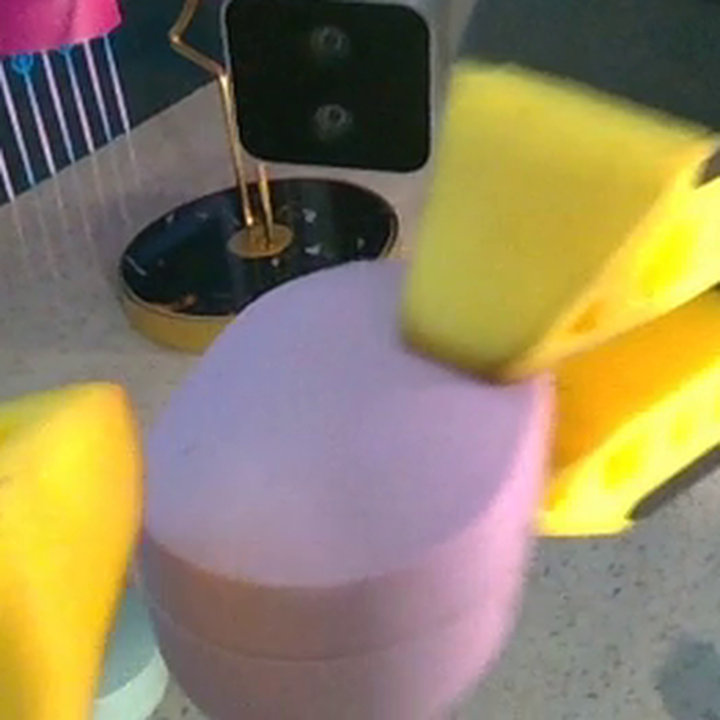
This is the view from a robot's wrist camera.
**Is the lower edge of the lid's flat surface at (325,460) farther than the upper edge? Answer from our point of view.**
no

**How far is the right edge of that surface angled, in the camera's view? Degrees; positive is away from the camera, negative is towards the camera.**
-3

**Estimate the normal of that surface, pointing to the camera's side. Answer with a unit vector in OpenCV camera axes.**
[-0.01, -0.79, -0.62]

